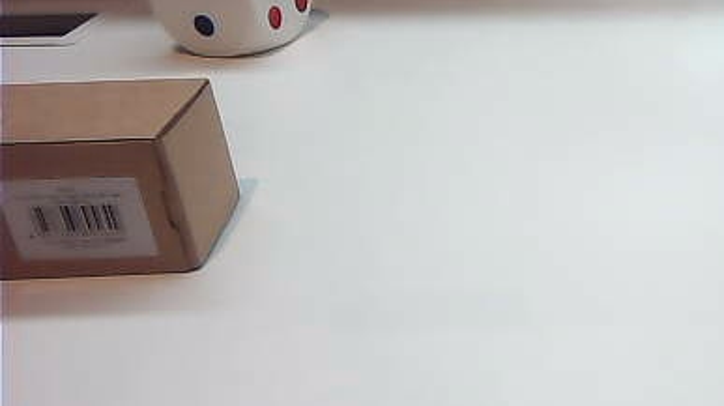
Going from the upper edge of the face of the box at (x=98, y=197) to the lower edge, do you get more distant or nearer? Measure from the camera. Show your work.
Normal (right, down, forward): [-0.19, 0.49, -0.85]
Result: more distant
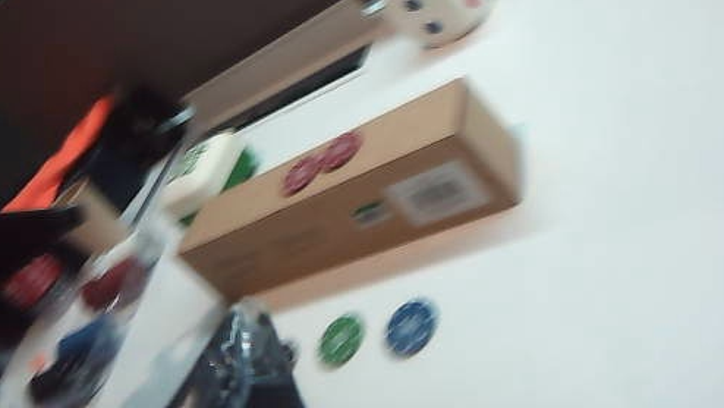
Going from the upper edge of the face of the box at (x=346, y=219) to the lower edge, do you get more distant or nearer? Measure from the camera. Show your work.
Normal (right, down, forward): [-0.23, 0.70, -0.68]
Result: more distant
